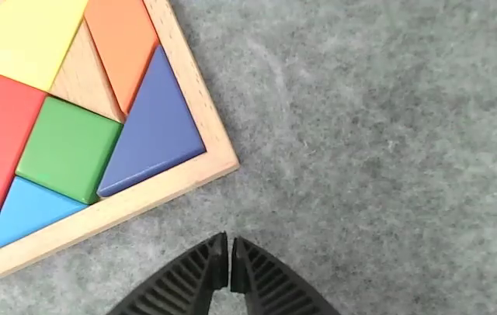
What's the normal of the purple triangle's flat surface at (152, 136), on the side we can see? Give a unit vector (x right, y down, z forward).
(-0.13, -0.18, -0.97)
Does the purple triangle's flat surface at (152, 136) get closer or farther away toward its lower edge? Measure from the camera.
closer
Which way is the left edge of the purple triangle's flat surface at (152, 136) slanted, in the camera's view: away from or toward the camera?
away from the camera
